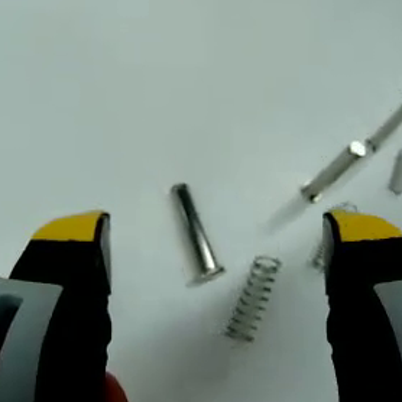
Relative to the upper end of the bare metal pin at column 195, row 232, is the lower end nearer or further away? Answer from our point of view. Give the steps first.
Ends: lower column 213, row 279; upper column 179, row 184
Axis, upper to lower (right, down, forward): x=0.32, y=0.92, z=-0.23
Result: nearer
